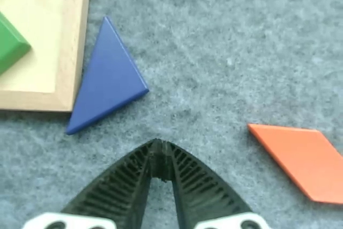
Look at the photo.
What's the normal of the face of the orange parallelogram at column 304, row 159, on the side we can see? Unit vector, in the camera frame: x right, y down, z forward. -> x=-0.03, y=-0.04, z=-1.00
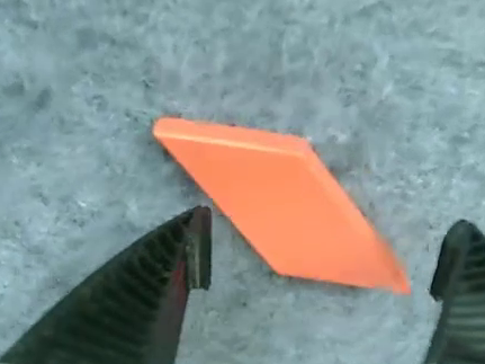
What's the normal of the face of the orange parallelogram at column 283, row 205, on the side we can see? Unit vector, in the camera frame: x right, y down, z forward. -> x=-0.02, y=0.47, z=-0.88
